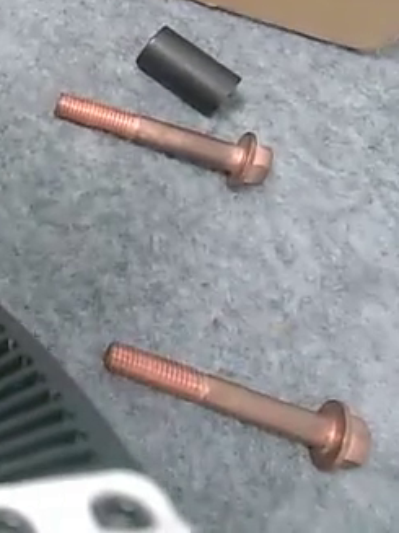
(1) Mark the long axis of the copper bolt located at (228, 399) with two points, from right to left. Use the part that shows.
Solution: (369, 449) and (105, 353)
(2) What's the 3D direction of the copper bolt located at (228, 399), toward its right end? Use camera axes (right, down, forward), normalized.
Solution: [0.92, 0.30, 0.24]
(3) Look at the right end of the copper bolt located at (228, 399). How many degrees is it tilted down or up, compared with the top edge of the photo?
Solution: down by 20°
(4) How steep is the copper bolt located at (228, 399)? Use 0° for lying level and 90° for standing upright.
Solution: 5°
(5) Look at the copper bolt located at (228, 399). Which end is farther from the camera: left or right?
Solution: the right end
